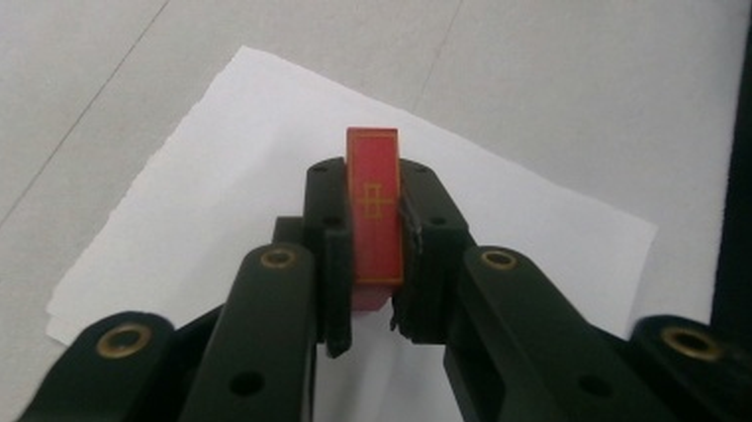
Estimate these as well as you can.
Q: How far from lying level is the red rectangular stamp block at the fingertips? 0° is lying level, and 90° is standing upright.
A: 7 deg
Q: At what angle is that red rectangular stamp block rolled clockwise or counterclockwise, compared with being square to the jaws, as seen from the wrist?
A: counterclockwise by 2 deg
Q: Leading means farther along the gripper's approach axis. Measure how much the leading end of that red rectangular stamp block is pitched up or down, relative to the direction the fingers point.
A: up by 62 deg
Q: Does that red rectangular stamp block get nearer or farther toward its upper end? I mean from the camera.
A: farther
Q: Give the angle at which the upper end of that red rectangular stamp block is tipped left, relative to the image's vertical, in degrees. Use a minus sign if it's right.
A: 2
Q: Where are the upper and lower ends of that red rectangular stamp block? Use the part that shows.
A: column 372, row 126 and column 380, row 310
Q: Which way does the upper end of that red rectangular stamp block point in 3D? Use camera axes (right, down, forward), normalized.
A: x=-0.04, y=-0.97, z=0.23
